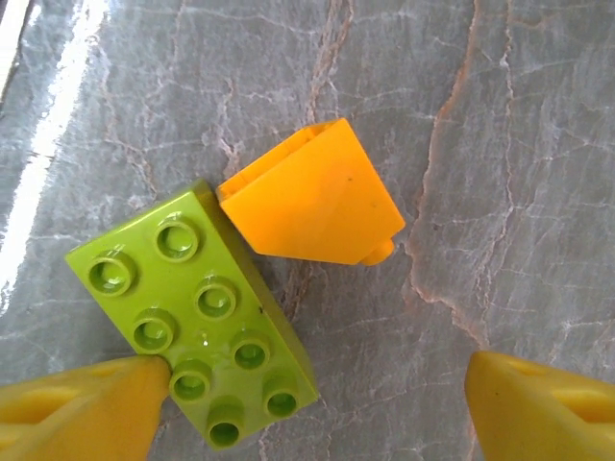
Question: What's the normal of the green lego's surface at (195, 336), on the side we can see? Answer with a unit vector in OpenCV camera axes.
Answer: (0.15, 0.31, -0.94)

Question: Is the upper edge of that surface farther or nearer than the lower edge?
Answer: Nearer

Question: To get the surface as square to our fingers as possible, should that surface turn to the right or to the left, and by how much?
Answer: Turn it left by 10°

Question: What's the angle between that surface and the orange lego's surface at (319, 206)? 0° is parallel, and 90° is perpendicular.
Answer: 8°

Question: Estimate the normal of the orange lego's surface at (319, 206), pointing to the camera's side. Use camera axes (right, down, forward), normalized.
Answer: (0.26, 0.21, -0.94)

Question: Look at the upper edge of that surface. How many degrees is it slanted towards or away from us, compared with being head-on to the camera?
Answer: Towards by 9°

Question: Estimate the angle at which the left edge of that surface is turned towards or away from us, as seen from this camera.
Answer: Towards by 17°

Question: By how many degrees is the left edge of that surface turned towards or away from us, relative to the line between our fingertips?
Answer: Towards by 16°

